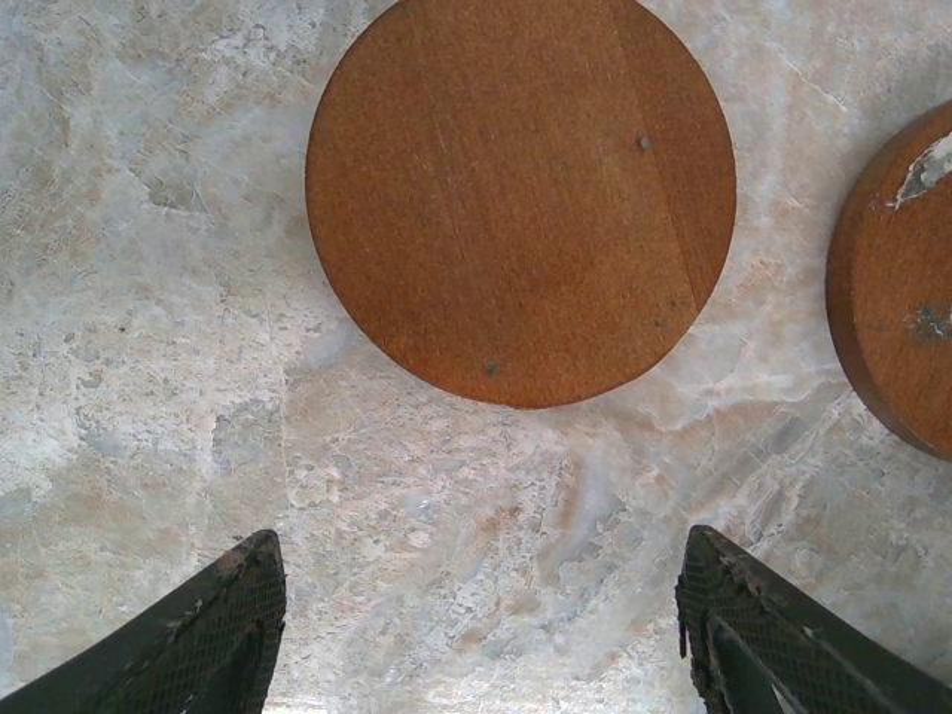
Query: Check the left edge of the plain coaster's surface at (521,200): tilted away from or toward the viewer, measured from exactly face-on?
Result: toward the viewer
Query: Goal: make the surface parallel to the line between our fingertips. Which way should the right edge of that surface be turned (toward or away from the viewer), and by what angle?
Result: turn it 5 degrees toward the viewer
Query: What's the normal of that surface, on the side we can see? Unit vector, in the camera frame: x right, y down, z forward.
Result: (0.09, 0.04, -1.00)
